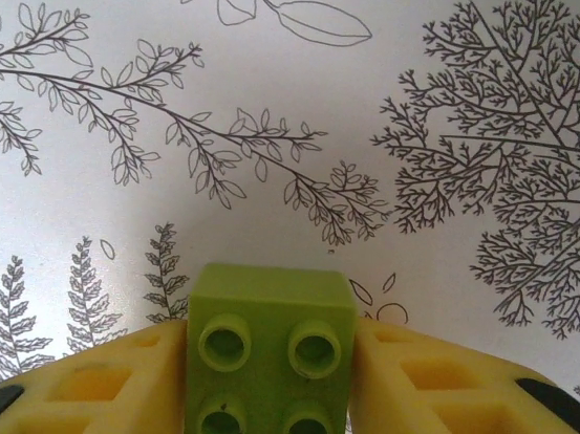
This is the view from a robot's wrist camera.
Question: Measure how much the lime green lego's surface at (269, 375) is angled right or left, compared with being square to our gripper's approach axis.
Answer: Left by 2 degrees.

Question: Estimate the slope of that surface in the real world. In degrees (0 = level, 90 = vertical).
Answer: 2 degrees.

